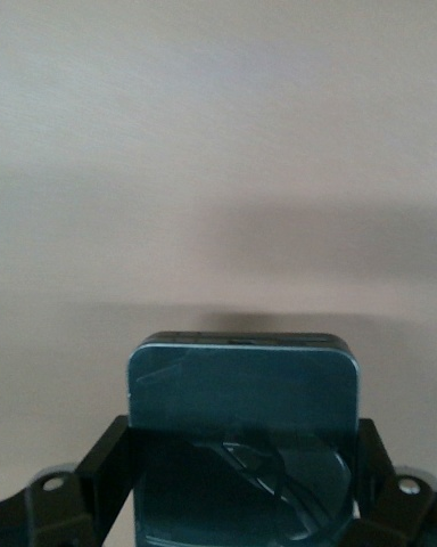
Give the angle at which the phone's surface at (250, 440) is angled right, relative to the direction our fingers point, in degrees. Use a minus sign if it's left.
-3
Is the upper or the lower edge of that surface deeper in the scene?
Lower
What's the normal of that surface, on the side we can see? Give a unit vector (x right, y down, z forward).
(-0.17, 0.09, -0.98)
